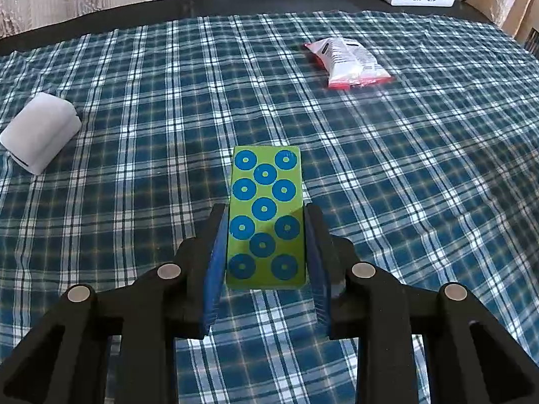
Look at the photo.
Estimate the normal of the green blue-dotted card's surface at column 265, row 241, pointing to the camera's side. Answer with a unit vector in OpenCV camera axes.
[0.05, -0.26, -0.96]
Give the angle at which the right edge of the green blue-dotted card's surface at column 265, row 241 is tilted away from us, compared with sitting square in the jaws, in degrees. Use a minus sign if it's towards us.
2
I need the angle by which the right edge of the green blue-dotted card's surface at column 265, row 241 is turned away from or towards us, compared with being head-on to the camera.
away from us by 2 degrees
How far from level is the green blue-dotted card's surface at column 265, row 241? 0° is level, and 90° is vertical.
15 degrees
